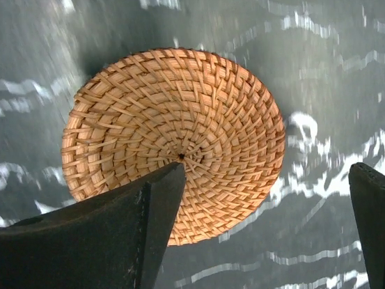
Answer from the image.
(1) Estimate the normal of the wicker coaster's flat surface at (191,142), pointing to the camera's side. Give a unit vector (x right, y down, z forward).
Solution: (-0.01, 0.31, -0.95)
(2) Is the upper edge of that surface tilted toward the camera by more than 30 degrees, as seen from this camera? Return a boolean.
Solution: false
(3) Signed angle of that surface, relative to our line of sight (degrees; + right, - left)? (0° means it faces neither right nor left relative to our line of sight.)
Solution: -1
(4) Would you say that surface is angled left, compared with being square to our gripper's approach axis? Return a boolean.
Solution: false
